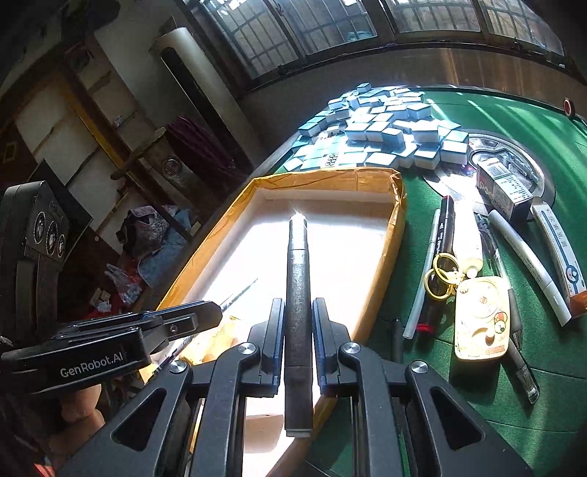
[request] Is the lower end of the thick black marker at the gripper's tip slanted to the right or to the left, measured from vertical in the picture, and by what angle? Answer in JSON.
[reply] {"direction": "none", "degrees": 0}
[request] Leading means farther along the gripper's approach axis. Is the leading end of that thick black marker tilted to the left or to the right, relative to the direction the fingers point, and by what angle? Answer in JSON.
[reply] {"direction": "none", "degrees": 0}
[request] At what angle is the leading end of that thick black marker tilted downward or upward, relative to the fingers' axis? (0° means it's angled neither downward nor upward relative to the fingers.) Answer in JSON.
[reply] {"direction": "up", "degrees": 32}
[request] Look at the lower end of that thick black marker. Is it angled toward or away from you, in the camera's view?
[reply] Toward.
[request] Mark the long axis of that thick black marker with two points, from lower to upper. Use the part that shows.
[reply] 299,437 and 297,212
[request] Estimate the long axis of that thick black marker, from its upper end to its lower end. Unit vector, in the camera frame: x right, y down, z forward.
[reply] x=-0.01, y=0.70, z=-0.71
